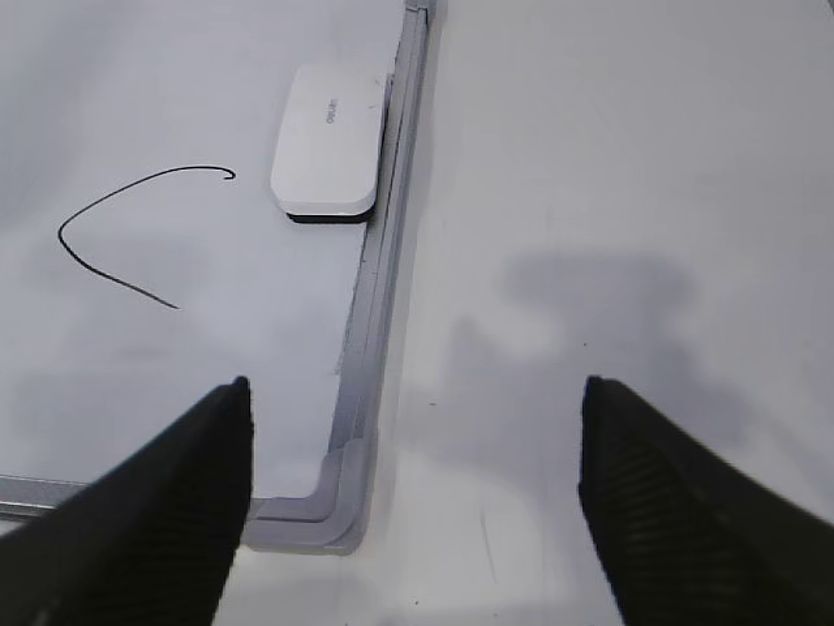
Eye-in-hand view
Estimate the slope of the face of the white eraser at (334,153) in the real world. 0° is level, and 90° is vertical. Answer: 3°
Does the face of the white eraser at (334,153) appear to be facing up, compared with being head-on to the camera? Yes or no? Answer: Yes
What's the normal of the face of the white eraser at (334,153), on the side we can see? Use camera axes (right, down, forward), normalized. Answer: x=-0.04, y=-0.49, z=-0.87
